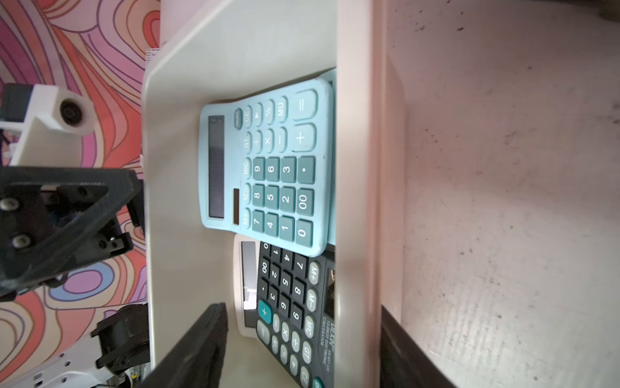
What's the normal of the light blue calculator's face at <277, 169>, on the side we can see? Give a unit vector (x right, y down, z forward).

x=-0.59, y=0.08, z=-0.80

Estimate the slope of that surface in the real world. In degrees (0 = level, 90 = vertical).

3°

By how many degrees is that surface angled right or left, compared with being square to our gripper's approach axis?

41° left

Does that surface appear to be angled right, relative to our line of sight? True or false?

False

